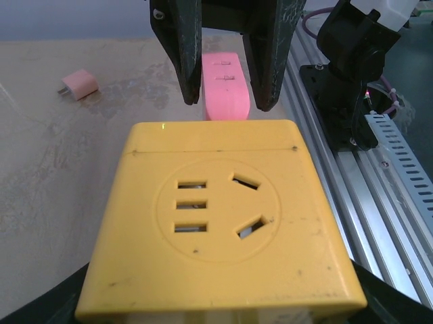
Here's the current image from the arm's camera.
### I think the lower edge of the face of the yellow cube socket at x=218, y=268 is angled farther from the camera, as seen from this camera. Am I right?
no

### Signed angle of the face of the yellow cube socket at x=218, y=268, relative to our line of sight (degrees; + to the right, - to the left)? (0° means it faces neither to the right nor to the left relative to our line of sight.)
0

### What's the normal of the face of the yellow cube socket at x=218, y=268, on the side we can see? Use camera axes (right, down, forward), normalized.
[-0.01, -0.68, -0.73]

